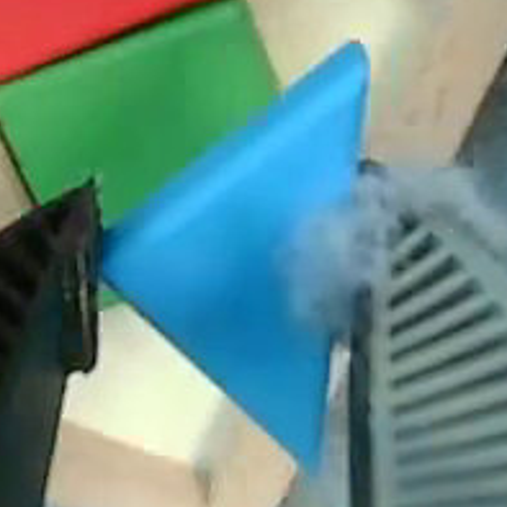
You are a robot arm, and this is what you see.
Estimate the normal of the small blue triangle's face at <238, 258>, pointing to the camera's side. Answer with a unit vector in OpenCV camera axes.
(0.17, 0.54, -0.82)
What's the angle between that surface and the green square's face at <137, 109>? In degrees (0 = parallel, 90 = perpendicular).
8°
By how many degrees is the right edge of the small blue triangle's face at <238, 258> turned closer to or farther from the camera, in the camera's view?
farther from the camera by 11°
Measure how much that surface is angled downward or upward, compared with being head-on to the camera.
downward by 34°
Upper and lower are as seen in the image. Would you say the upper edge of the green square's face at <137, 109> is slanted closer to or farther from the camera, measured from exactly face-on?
closer to the camera
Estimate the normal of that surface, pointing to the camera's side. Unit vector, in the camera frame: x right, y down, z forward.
(0.03, 0.53, -0.85)
